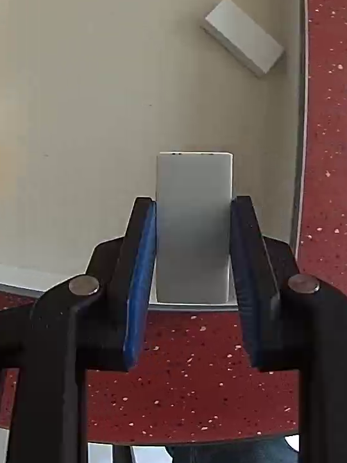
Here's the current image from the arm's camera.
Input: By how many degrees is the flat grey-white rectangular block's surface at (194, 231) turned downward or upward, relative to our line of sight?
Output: 15° downward.
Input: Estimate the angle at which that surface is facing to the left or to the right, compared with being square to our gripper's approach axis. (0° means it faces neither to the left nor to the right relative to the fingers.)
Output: 1° to the left.
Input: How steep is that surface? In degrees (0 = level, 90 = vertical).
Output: 16°.
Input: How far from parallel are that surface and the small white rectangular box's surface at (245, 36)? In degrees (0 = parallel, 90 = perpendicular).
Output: 16°.
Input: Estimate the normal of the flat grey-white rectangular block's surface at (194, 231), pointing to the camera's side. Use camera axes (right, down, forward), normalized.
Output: [-0.04, 0.25, -0.97]
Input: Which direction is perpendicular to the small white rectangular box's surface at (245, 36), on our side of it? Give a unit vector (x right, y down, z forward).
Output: [0.20, 0.13, -0.97]
